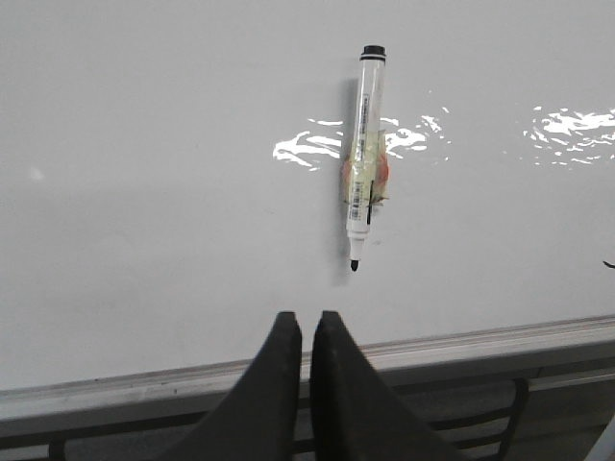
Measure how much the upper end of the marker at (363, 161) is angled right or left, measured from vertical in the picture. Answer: 5 degrees right.
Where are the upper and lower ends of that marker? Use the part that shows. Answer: (374, 45) and (353, 271)
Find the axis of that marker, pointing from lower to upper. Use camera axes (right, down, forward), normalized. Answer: [0.08, -0.98, -0.17]
